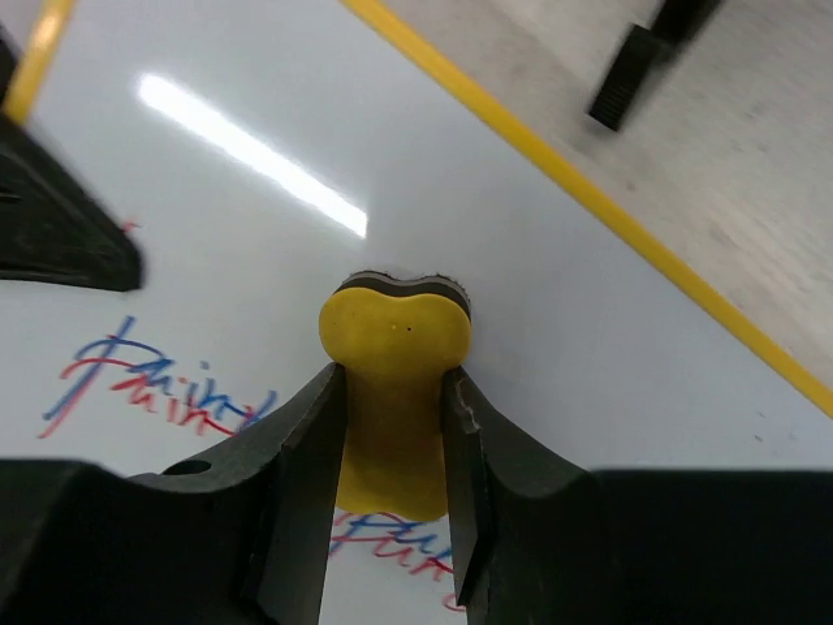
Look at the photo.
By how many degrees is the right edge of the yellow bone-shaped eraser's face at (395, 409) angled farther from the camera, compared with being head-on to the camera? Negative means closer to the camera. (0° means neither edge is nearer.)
-7
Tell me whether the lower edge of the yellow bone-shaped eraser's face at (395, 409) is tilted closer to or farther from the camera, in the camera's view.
farther
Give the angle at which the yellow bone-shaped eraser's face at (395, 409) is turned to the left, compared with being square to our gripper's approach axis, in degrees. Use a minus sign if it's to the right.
4
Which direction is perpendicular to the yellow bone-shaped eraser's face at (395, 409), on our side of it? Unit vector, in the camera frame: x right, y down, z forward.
(-0.06, 0.33, -0.94)
